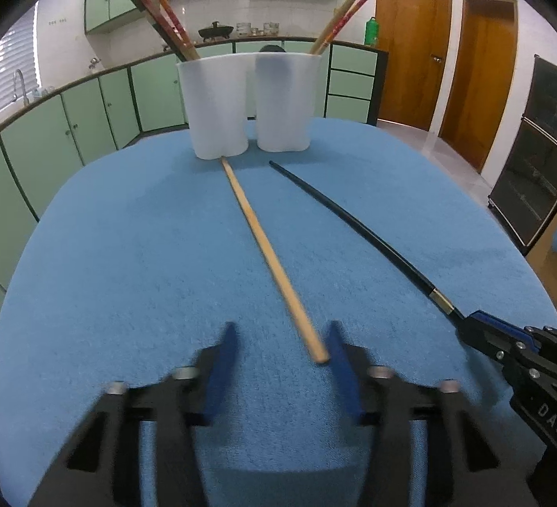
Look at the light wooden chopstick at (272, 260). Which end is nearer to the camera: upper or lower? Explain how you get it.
Ends: upper (222, 158); lower (323, 363)
Axis, lower to upper (right, down, forward): (-0.37, -0.70, 0.61)
Result: the lower end
